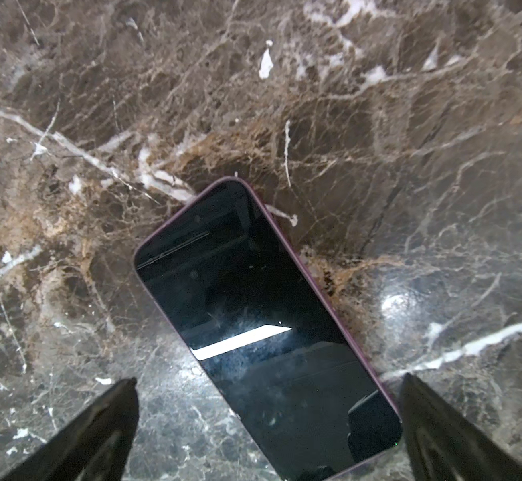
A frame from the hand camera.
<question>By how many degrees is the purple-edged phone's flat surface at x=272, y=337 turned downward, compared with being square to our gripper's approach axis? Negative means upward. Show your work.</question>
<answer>Normal (right, down, forward): x=-0.15, y=0.18, z=-0.97
Fingers: x=0.02, y=-0.46, z=0.89
Result: -17</answer>
